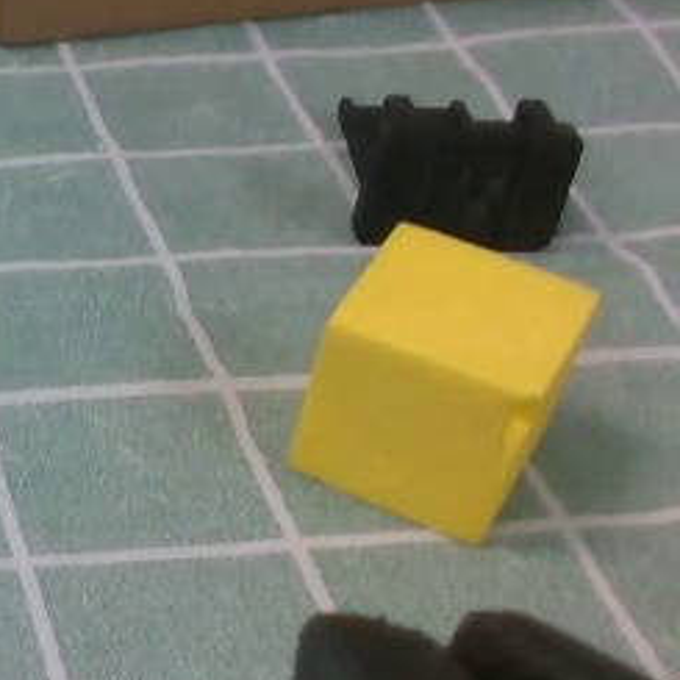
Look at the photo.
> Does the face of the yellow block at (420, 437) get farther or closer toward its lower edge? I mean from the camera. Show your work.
Normal (right, down, forward): [-0.37, 0.54, -0.76]
Result: Farther
